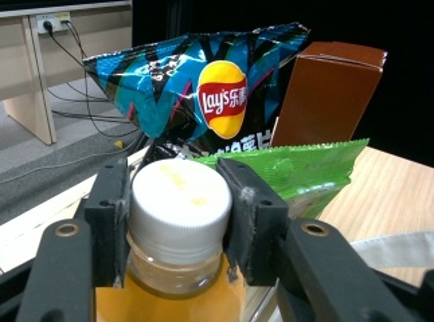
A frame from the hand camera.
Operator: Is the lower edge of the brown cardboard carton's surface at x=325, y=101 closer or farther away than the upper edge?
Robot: Farther away.
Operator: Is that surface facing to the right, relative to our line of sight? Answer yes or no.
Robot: No.
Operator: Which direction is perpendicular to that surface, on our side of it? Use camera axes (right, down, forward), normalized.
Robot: [-0.42, 0.46, -0.78]
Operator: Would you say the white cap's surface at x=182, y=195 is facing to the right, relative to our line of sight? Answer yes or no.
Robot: Yes.
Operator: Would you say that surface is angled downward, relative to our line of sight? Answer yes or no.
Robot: No.
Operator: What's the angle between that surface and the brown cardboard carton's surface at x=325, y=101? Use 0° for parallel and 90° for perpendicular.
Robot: 87 degrees.
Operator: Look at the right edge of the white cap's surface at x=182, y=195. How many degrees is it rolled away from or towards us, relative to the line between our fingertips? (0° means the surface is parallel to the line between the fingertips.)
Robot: Away from us by 4 degrees.
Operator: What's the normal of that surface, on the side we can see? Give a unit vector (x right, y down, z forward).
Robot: [0.19, -0.83, -0.53]
